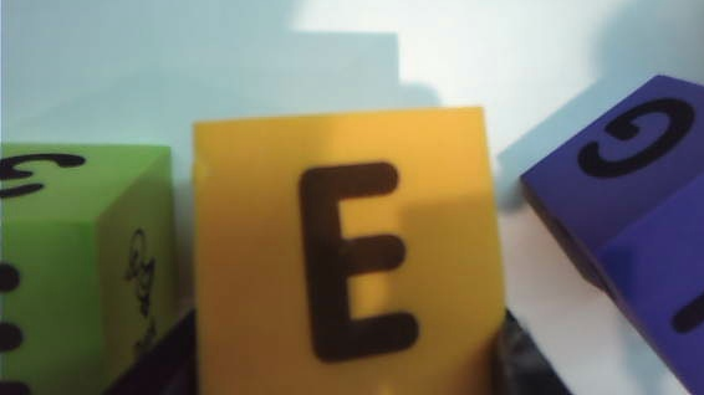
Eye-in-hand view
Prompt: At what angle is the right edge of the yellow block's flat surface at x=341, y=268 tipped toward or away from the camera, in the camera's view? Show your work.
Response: Normal (right, down, forward): [0.13, -0.04, -0.99]
Result: away by 7°

